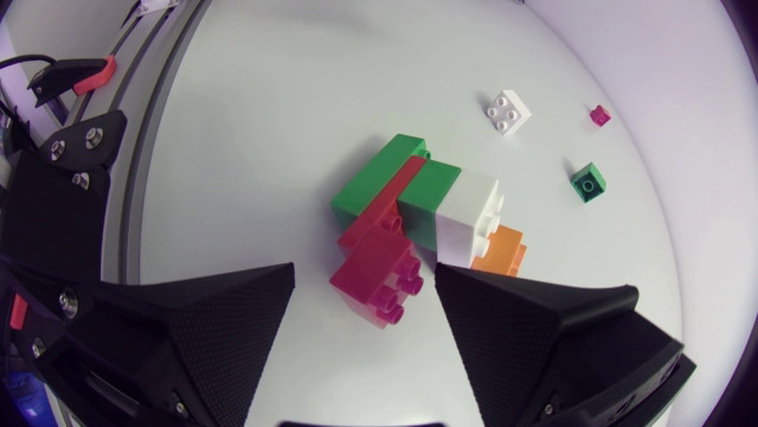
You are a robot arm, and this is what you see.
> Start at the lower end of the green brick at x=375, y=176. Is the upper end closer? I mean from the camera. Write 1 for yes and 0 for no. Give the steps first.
Ends: upper x=415, y=132; lower x=334, y=220
Axis, lower to upper (right, down, forward): (0.58, -0.70, 0.41)
Result: 0
